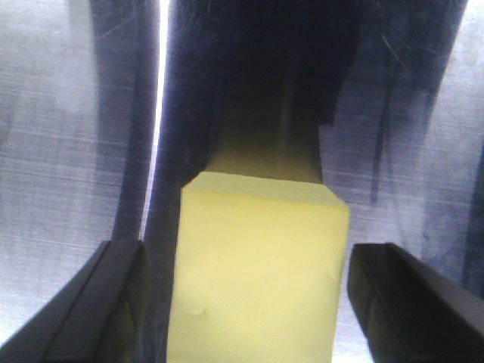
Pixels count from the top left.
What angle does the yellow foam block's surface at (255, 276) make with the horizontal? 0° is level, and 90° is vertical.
2°
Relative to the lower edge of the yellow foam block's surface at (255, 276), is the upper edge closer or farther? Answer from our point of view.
Closer
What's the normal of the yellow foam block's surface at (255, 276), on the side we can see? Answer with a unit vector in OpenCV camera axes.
[-0.07, 0.12, -0.99]
